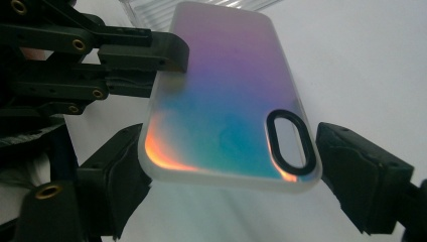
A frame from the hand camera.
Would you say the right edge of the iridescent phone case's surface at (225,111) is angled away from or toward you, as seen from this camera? Away from me.
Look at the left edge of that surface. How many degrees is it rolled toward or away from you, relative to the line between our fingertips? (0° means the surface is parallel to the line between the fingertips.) Toward me by 4 degrees.
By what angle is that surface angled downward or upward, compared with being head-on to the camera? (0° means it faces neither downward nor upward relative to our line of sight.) Upward by 41 degrees.
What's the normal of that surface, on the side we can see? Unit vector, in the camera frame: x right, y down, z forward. [0.08, -0.62, -0.78]
